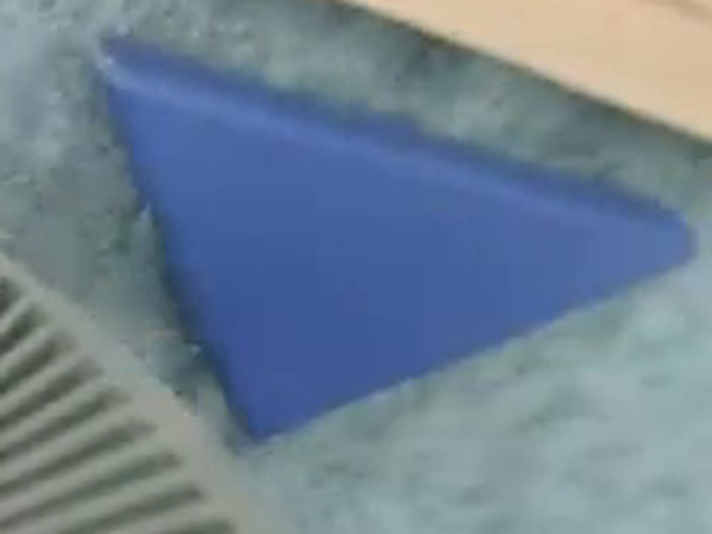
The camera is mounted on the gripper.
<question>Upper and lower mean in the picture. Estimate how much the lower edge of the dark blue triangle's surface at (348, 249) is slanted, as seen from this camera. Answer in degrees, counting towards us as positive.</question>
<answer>-36</answer>
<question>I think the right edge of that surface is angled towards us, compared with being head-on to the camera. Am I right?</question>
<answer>no</answer>
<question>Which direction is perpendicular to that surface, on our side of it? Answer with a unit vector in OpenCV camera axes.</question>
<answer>(0.40, 0.55, -0.73)</answer>
